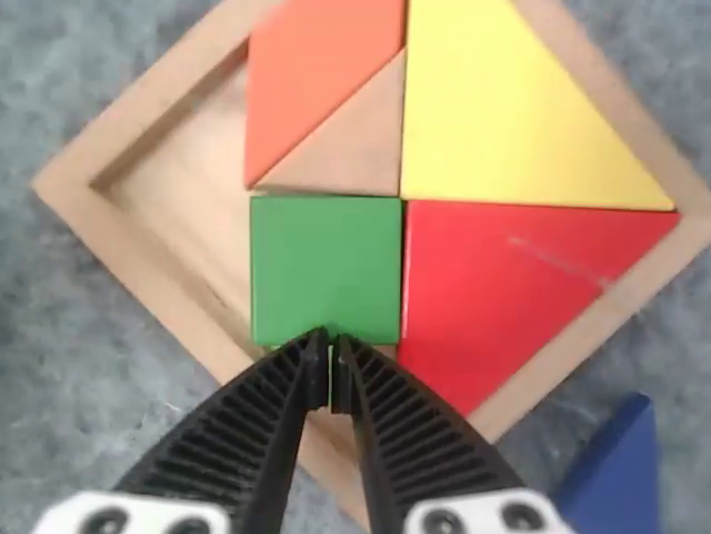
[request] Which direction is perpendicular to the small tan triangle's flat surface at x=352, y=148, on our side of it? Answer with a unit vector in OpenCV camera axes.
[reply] (0.00, 0.10, -0.99)
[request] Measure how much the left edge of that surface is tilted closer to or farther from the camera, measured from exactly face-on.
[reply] 0°.
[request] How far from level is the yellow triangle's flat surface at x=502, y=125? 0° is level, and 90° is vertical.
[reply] 1°.
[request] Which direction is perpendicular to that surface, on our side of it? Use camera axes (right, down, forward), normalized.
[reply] (0.04, 0.08, -1.00)
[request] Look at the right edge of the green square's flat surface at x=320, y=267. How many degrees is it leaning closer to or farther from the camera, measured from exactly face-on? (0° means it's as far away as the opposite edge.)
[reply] 4° closer.
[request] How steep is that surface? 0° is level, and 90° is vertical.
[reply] 3°.
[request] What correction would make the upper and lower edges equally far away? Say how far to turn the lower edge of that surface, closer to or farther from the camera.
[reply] Turn it 5° closer to the camera.
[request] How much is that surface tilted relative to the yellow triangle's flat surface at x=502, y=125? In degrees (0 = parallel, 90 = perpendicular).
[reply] 2°.
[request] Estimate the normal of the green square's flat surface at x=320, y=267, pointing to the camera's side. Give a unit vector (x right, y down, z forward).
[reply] (0.00, 0.09, -1.00)
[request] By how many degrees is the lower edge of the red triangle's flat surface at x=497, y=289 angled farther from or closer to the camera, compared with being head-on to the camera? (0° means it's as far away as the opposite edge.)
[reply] 7° farther.
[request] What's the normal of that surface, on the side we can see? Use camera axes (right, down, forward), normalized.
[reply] (0.02, 0.08, -1.00)
